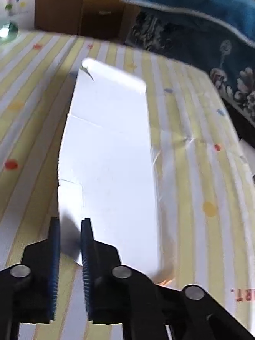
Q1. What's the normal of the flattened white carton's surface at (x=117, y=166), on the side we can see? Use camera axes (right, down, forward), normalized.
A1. [0.46, -0.53, -0.71]

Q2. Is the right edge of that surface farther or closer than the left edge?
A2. Farther.

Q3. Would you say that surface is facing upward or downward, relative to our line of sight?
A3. Up.

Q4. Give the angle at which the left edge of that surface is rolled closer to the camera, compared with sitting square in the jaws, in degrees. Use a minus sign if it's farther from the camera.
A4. 16

